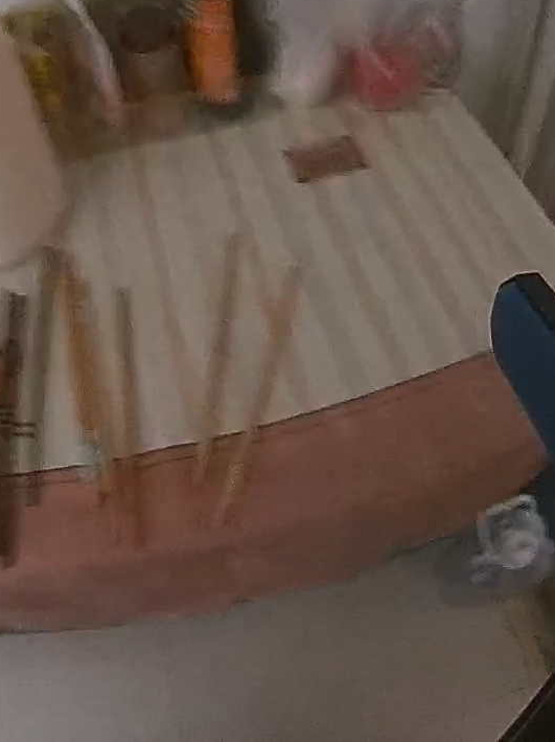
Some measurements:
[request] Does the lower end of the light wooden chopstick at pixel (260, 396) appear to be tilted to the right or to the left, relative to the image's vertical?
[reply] to the left
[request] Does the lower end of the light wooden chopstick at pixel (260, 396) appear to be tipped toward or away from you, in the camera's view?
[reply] toward me
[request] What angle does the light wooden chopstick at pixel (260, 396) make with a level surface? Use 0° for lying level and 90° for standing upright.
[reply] 0°
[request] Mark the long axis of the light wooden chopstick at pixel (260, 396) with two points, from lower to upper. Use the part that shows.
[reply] (219, 526) and (298, 264)
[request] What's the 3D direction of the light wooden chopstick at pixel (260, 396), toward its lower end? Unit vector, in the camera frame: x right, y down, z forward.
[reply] (-0.24, 0.88, -0.41)
